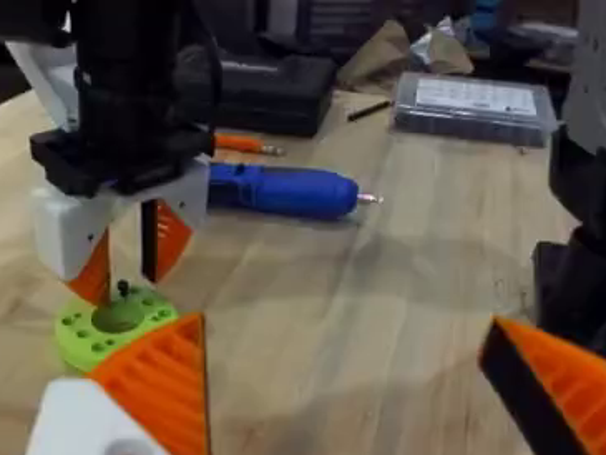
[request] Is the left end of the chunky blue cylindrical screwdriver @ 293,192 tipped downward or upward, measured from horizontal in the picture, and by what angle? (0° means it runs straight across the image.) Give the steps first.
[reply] Ends: left 209,183; right 380,201
Result: upward by 6°
